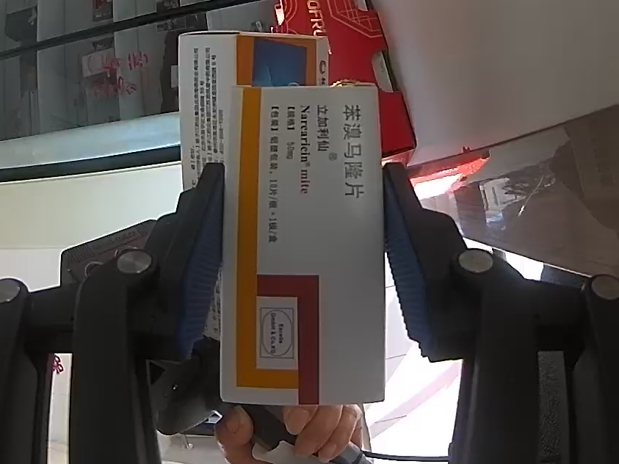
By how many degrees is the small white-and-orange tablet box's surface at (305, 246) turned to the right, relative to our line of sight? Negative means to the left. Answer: 0
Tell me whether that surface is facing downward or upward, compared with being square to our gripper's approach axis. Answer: Upward.
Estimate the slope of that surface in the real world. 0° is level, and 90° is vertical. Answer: 87°.
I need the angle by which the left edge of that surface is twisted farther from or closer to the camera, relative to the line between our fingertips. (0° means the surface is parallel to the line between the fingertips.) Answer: 0°.
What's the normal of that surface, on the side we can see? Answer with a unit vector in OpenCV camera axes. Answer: (0.01, -0.02, -1.00)
